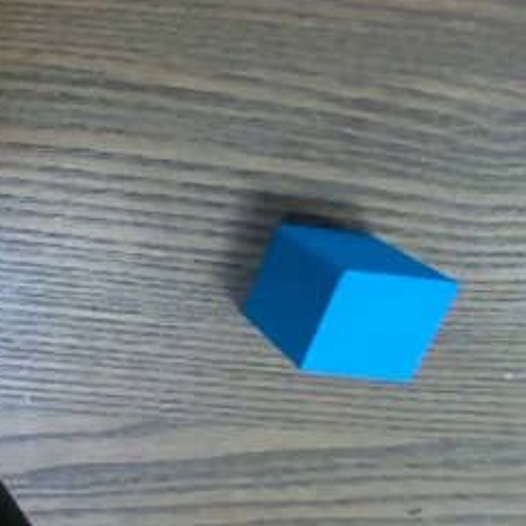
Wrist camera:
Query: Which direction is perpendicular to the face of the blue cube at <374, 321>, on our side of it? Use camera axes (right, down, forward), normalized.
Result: (0.45, 0.40, -0.80)
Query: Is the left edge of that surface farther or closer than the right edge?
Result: Closer.
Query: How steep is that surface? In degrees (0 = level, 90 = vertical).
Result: 2°.
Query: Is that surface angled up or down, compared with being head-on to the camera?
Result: Down.
